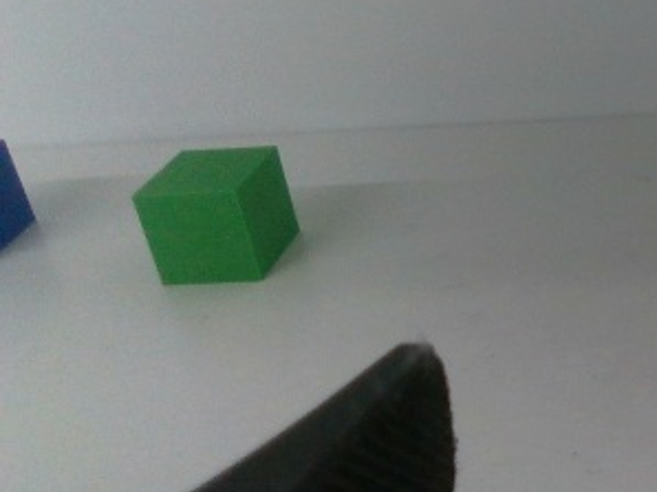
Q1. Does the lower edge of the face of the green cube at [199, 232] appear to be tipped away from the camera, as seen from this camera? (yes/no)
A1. yes

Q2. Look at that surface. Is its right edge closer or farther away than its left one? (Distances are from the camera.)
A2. closer

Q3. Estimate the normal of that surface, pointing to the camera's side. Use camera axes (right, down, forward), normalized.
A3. [-0.28, 0.55, -0.79]

